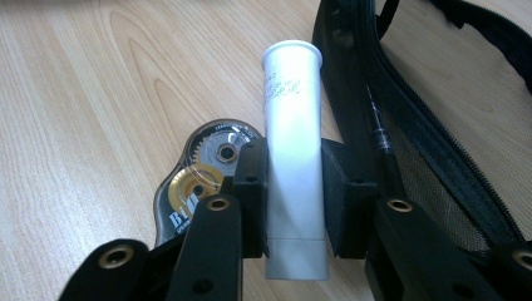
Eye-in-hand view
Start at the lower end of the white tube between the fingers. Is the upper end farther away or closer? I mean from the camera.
farther away
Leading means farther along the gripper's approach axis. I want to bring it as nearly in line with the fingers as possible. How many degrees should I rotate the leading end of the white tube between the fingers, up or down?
turn it 55° down
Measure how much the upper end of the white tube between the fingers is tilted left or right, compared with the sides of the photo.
3° left
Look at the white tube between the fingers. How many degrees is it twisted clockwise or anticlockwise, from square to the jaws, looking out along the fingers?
1° anticlockwise
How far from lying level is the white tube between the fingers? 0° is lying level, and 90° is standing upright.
13°
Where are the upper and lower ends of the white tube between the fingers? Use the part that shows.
(287, 40) and (299, 279)
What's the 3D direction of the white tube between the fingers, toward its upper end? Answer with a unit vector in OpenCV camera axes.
(-0.02, -0.95, 0.30)
